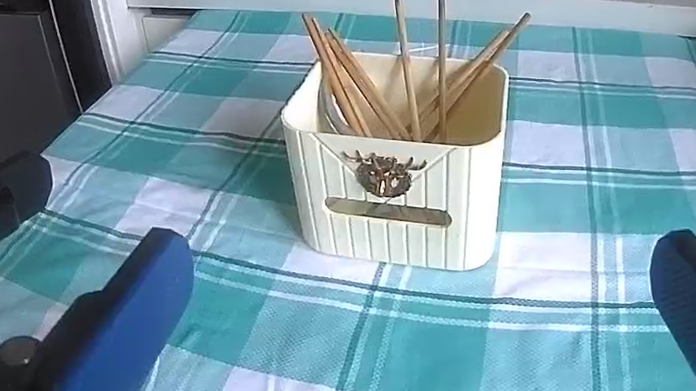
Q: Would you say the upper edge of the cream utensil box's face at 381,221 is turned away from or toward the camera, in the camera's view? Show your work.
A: Normal (right, down, forward): x=-0.28, y=0.65, z=-0.71
Result: toward the camera
